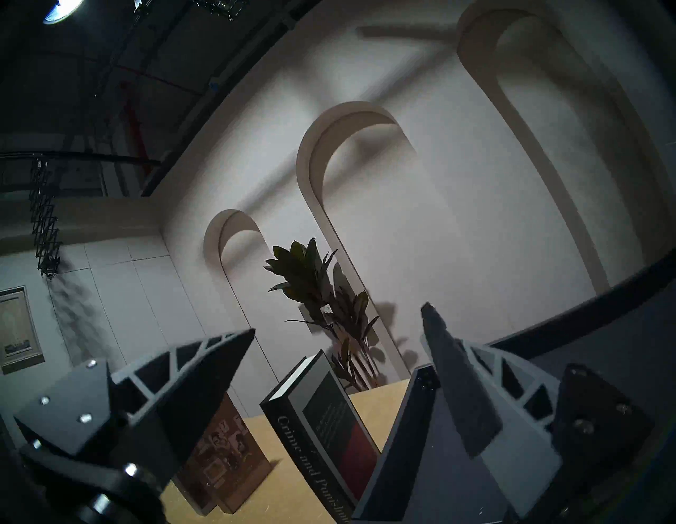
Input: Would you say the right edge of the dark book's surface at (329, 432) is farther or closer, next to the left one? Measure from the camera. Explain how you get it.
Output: Normal (right, down, forward): [0.84, -0.48, -0.23]
Result: Farther.
